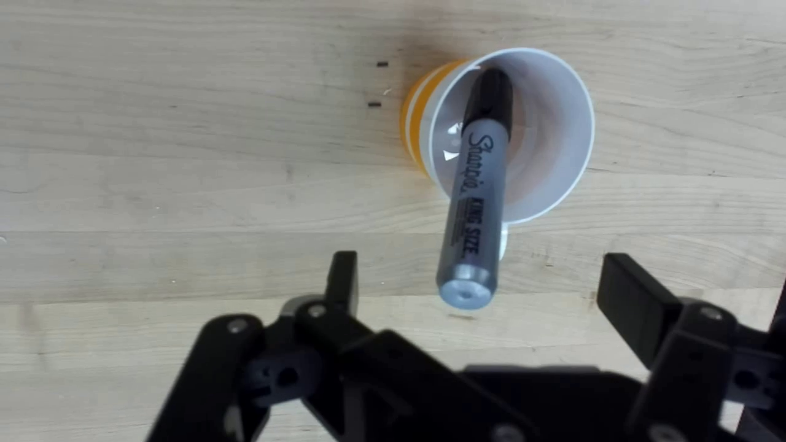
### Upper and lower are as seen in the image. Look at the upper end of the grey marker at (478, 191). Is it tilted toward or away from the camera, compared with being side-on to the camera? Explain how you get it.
Ends: upper (493, 68); lower (465, 309)
Axis, lower to upper (right, down, forward): (0.20, -0.73, 0.65)
Result: Away.

